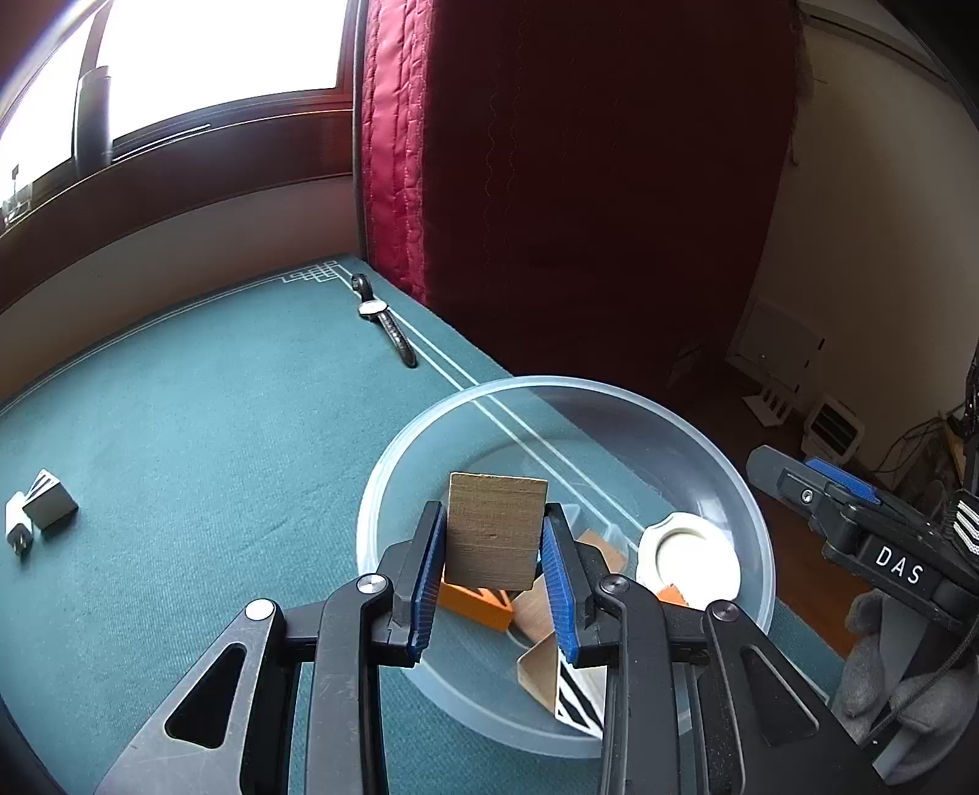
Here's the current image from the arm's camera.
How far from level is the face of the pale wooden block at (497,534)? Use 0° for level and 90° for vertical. 52°
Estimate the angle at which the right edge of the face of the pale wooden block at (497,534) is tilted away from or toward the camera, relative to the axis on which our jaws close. toward by 2°
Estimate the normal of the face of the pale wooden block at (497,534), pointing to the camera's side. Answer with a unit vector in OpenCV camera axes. x=-0.02, y=0.03, z=-1.00
